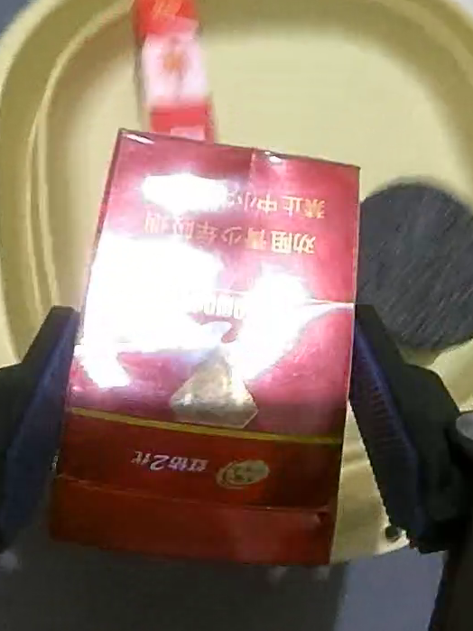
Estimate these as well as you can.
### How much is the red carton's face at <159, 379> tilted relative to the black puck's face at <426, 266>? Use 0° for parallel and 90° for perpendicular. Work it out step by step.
Normal (right, down, forward): x=0.12, y=-0.16, z=-0.98
Other normal: x=0.16, y=-0.17, z=-0.97
Result: 2 deg

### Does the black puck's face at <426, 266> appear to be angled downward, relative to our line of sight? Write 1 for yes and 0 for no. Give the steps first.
Normal (right, down, forward): x=0.16, y=-0.17, z=-0.97
Result: 0

